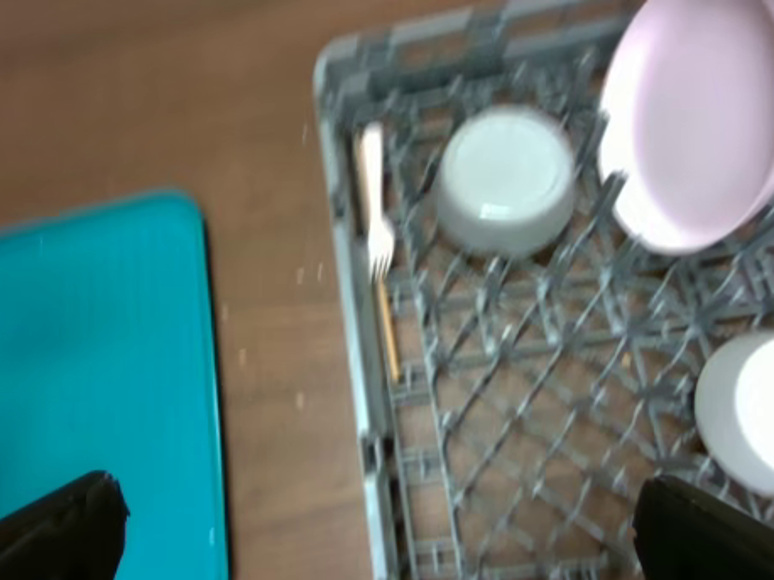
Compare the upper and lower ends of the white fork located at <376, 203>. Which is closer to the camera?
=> lower
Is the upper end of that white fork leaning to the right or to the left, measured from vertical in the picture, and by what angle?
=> 5° left
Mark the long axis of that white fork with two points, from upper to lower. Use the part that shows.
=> <368, 122> and <383, 279>
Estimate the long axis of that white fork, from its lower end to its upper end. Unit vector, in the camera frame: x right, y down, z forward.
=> [-0.09, -0.93, 0.36]
